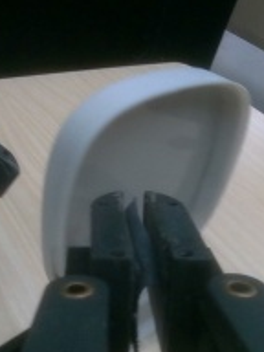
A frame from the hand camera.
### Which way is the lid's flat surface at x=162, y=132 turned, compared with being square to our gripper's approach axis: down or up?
down

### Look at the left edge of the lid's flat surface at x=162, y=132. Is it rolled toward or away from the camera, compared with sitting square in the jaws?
toward the camera

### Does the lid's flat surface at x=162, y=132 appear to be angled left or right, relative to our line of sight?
right

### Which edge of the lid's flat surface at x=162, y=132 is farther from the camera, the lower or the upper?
the lower edge

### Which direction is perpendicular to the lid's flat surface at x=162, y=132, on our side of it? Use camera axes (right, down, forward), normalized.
(0.55, 0.66, -0.51)

